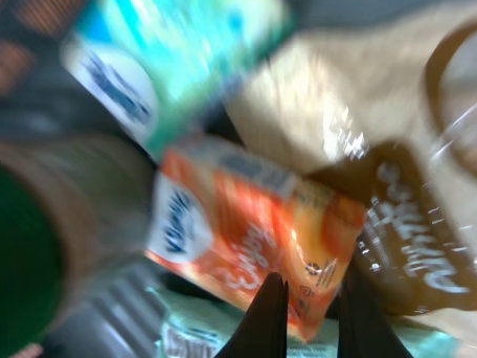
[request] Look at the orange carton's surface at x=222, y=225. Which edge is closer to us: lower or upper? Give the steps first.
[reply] Normal (right, down, forward): (-0.59, 0.24, -0.77)
Result: The upper edge.
